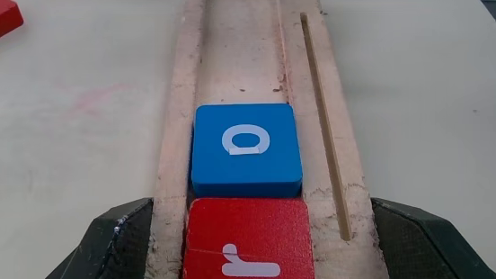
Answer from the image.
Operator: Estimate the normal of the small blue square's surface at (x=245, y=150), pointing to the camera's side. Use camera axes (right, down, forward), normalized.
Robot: (0.06, -0.68, -0.73)
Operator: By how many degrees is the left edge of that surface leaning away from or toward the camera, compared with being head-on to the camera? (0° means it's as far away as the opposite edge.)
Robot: Toward the camera by 4 degrees
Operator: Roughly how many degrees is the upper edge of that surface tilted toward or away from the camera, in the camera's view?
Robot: Away from the camera by 41 degrees
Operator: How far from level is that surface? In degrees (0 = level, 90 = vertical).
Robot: 1 degree
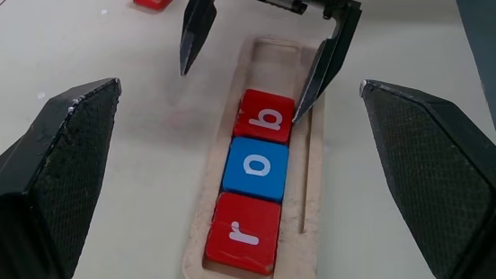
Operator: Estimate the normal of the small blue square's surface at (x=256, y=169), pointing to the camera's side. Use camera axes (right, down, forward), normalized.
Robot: (0.02, -0.51, -0.86)
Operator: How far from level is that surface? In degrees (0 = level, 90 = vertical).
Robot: 2 degrees
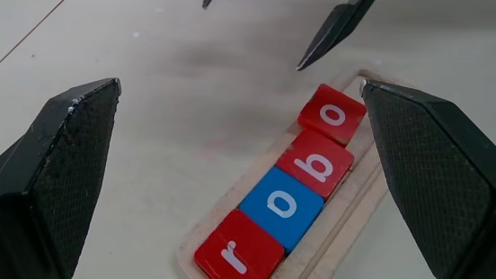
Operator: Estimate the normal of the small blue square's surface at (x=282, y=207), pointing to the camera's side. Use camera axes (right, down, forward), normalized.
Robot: (-0.10, -0.57, -0.82)
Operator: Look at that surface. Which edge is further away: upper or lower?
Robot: The upper edge
